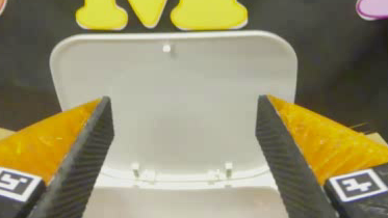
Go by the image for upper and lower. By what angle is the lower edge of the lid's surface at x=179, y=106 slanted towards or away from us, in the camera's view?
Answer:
38 deg away from us.
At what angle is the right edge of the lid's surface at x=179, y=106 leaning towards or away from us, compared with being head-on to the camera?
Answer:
5 deg towards us.
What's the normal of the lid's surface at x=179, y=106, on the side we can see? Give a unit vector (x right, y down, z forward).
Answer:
[-0.03, 0.62, -0.78]
